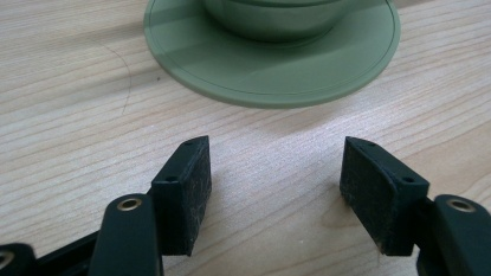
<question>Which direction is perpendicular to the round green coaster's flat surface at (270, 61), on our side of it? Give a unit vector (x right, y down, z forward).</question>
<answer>x=-0.02, y=-0.51, z=-0.86</answer>
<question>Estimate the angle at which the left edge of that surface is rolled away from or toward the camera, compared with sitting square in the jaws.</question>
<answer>0°</answer>
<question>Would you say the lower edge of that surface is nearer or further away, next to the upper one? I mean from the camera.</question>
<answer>Nearer</answer>
